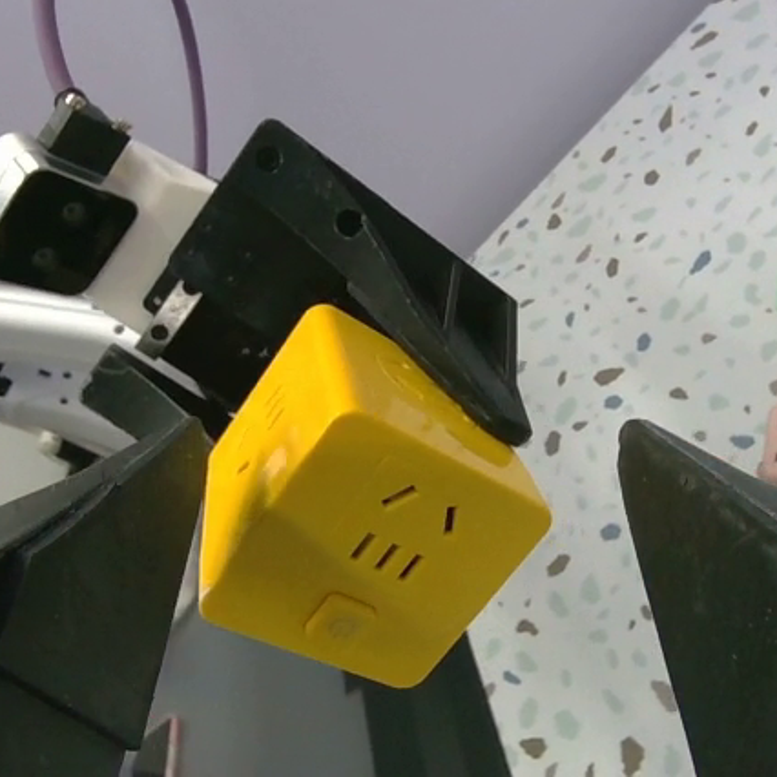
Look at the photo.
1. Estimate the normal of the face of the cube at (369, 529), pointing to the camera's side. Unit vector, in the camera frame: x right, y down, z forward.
x=0.15, y=0.42, z=-0.89
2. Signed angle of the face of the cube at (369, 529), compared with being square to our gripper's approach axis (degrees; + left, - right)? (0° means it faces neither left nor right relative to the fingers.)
-12
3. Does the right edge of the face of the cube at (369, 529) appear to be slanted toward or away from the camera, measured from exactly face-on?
away from the camera
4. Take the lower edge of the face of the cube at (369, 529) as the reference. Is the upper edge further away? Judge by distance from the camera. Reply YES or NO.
NO
